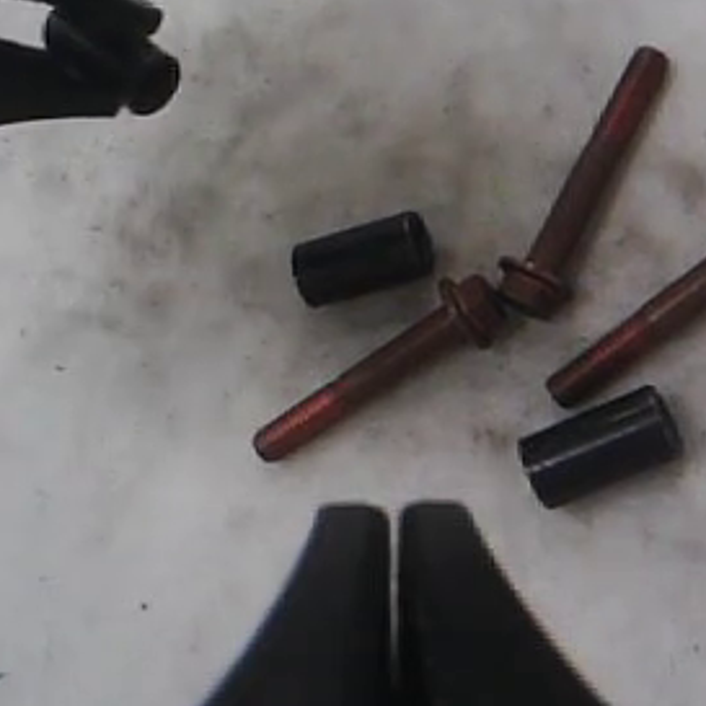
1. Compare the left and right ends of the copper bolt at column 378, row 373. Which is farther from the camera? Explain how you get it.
Ends: right column 495, row 293; left column 258, row 455
Axis, left to right (right, down, forward): [0.78, -0.54, -0.33]
Result: Left.
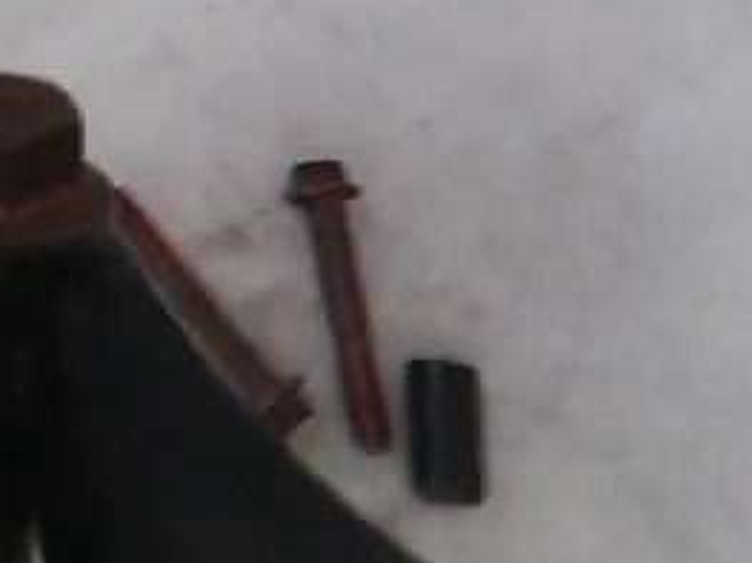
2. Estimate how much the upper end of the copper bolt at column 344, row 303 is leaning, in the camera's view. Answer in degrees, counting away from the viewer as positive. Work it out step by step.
Ends: upper column 316, row 162; lower column 375, row 453
Axis, lower to upper (right, down, forward): [-0.17, -0.98, 0.10]
Result: 5
